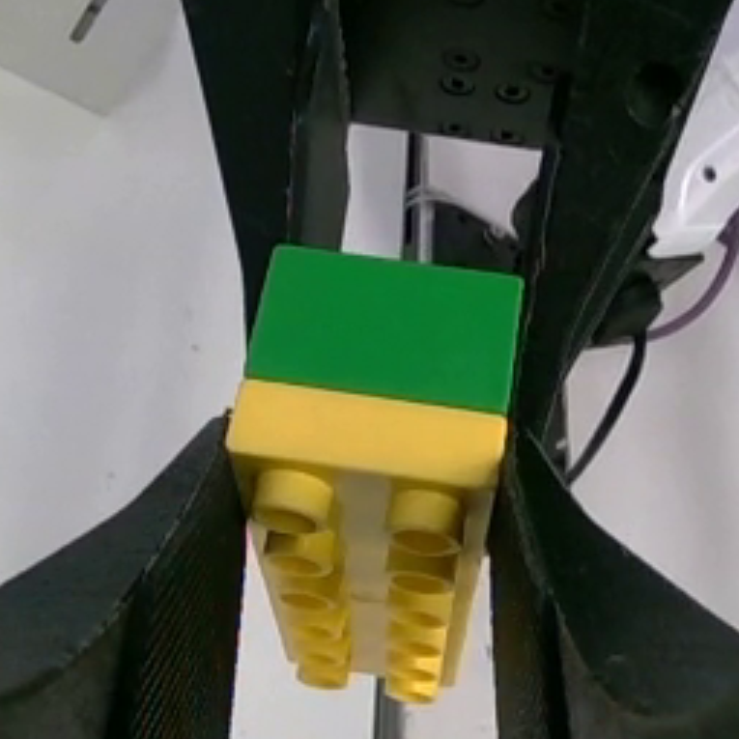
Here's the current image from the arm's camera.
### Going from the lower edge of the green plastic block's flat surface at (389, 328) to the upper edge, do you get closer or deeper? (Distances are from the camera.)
Deeper.

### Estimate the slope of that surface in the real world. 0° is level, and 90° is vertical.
36°.

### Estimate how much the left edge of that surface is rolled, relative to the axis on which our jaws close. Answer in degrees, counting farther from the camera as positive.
-1

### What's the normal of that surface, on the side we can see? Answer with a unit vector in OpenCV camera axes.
[-0.02, -0.45, -0.90]

